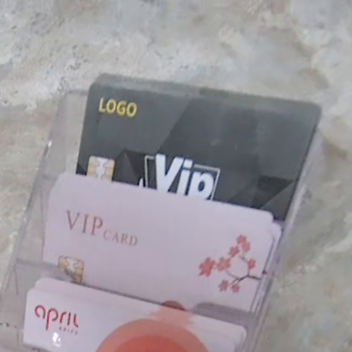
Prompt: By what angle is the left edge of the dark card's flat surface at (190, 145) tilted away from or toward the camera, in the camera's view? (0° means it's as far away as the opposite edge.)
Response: 8 degrees away

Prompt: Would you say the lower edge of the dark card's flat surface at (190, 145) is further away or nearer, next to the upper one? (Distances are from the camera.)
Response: nearer

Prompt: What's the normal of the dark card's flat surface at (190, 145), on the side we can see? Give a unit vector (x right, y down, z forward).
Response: (-0.15, -0.15, -0.98)

